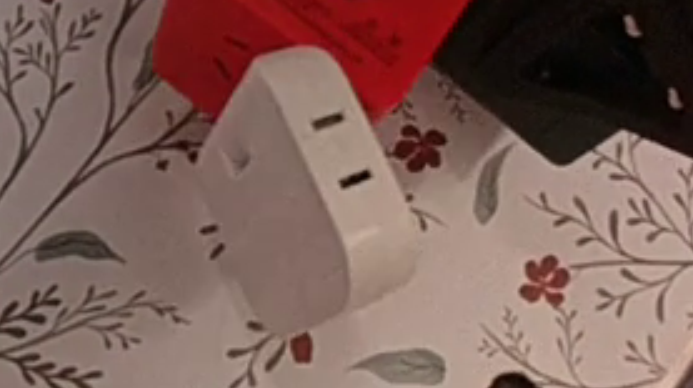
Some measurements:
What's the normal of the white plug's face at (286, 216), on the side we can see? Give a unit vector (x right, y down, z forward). [-0.76, 0.33, -0.56]
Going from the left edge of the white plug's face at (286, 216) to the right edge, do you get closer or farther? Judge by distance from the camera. closer
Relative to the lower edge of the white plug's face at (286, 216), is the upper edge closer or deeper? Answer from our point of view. closer
